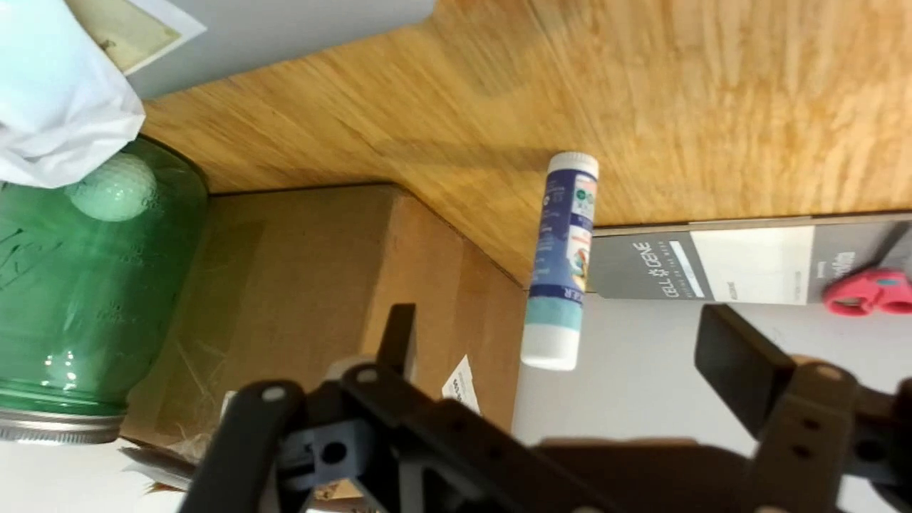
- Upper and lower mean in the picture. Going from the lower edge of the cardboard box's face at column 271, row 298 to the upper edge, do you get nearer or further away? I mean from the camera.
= Further away
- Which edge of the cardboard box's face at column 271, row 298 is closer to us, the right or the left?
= The right edge
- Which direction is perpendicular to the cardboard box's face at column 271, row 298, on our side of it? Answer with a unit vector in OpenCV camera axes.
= (-0.45, -0.36, -0.82)
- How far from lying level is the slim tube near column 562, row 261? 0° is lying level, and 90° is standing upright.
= 87°
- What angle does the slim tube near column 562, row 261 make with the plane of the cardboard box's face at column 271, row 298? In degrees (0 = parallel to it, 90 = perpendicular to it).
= 3°
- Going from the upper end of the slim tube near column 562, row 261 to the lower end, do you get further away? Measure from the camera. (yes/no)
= No
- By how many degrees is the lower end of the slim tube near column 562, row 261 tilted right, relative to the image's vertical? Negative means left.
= -6
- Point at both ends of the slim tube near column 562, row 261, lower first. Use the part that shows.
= column 550, row 370 and column 574, row 152
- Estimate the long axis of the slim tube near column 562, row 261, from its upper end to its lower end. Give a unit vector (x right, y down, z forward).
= (-0.16, 0.95, -0.28)
